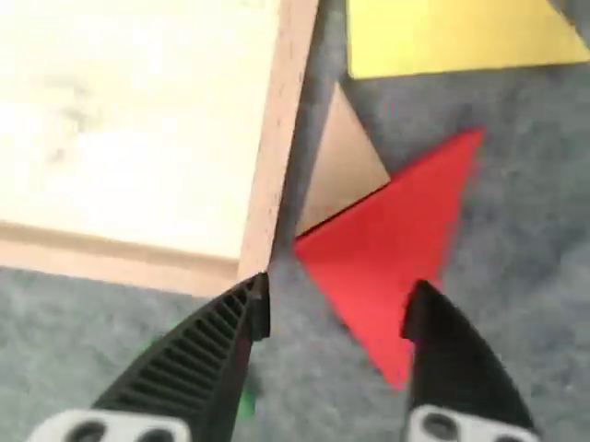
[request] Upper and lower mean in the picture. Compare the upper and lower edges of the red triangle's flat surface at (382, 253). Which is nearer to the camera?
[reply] The upper edge
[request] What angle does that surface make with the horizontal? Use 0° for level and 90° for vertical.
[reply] 2 degrees
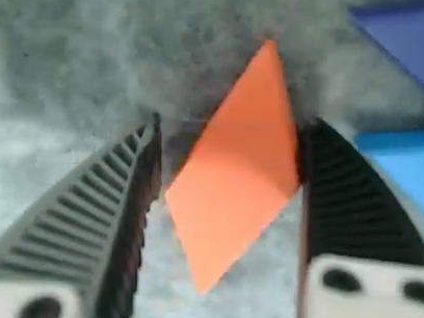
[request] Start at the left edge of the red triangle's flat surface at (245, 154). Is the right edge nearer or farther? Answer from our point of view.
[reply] Nearer
